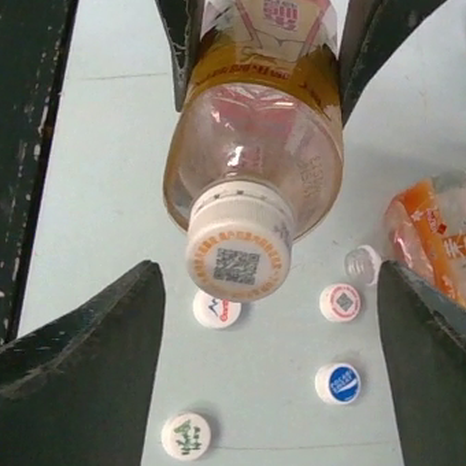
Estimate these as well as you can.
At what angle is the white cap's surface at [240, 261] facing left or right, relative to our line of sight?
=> 6° left
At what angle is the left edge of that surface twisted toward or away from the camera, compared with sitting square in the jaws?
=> 2° away from the camera
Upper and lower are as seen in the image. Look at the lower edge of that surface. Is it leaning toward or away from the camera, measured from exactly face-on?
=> away from the camera
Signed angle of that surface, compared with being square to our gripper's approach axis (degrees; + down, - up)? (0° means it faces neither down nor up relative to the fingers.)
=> -17
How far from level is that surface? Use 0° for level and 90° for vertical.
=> 55°
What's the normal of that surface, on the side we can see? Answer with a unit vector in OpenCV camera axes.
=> x=-0.09, y=0.60, z=-0.80
